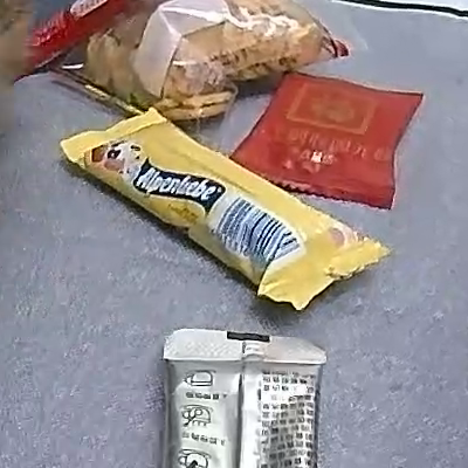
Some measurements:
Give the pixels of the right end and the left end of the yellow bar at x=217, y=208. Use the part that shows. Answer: x=362, y=297 and x=71, y=125
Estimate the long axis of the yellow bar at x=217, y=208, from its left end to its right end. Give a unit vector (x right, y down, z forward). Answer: (0.65, 0.41, -0.64)
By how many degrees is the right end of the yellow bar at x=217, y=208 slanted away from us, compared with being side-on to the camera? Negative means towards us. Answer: -43
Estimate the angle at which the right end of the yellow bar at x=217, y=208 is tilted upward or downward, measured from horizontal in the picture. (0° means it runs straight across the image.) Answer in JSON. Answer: {"direction": "down", "degrees": 31}
